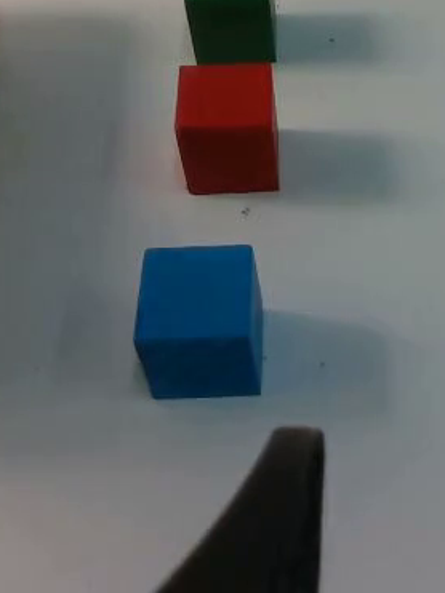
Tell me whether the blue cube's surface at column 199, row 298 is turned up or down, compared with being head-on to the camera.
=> up
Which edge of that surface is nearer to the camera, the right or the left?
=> the right edge
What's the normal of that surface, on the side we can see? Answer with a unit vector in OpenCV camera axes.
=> [-0.13, -0.60, -0.79]
